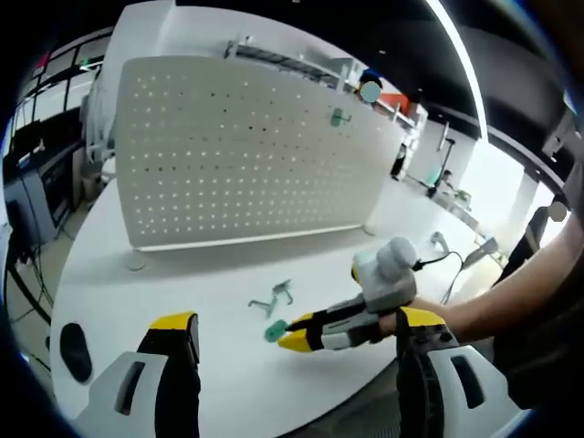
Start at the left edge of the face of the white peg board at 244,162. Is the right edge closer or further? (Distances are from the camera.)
Further
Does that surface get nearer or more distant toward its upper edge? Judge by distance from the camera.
Nearer
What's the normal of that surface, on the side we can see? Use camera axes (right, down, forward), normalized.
(0.46, 0.55, -0.70)
